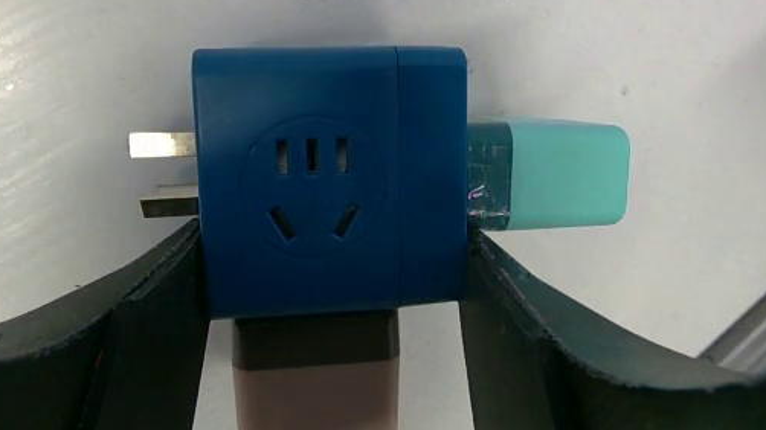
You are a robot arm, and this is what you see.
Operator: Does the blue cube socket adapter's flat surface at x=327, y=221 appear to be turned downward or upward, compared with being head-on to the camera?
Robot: Downward
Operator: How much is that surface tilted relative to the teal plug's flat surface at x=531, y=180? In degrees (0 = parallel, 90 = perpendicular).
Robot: 5°
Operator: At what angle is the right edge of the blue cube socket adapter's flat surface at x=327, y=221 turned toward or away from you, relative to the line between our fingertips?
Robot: 14° away from me
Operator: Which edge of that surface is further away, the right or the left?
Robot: The right edge
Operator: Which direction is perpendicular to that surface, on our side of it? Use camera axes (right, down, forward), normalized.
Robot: [0.27, 0.19, -0.95]
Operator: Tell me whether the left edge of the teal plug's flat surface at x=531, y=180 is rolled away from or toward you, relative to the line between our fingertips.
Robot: Toward me
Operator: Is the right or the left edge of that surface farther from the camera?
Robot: The right edge
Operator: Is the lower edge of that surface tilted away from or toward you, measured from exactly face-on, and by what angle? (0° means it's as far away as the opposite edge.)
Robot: 3° away from me
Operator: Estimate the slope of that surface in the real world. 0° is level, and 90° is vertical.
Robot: 13°
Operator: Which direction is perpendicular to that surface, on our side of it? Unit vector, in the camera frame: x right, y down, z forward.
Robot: [0.24, 0.11, -0.96]
